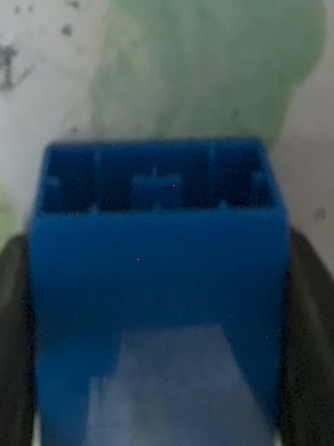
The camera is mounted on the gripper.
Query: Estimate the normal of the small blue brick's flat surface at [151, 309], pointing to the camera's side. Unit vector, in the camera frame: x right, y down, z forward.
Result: x=0.05, y=0.42, z=-0.91
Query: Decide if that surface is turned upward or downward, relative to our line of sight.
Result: down
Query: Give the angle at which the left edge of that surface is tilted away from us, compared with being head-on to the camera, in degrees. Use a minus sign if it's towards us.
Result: -2
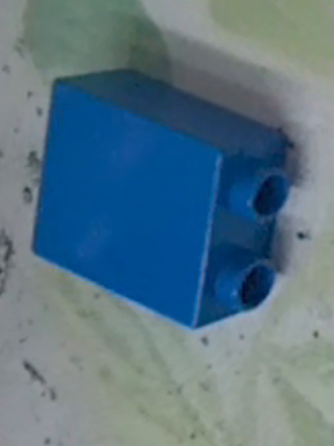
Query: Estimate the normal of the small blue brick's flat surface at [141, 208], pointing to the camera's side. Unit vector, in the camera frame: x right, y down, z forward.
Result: x=-0.74, y=0.18, z=-0.64
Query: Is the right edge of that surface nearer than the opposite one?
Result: yes
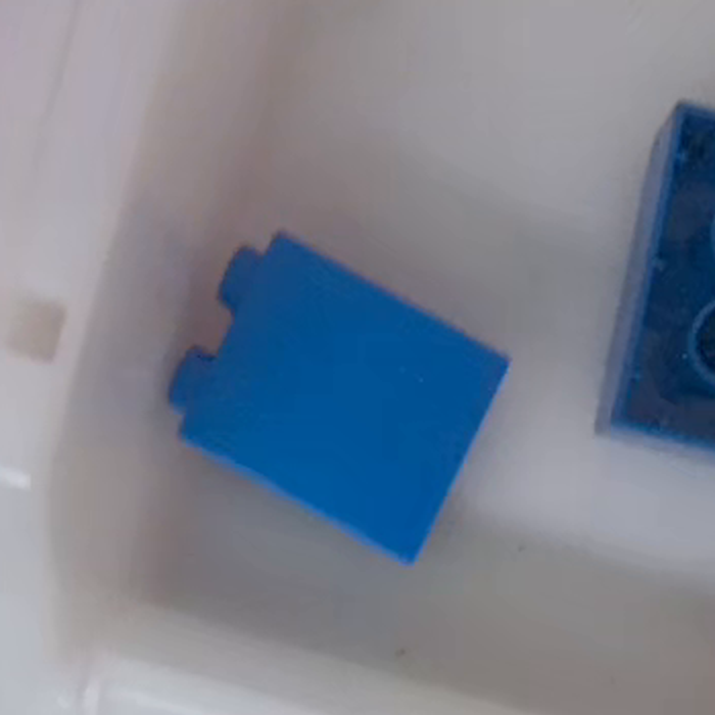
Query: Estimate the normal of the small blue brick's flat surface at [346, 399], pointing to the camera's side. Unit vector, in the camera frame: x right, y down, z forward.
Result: x=-0.04, y=0.06, z=-1.00
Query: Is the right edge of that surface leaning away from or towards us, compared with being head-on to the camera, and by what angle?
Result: 3 degrees towards
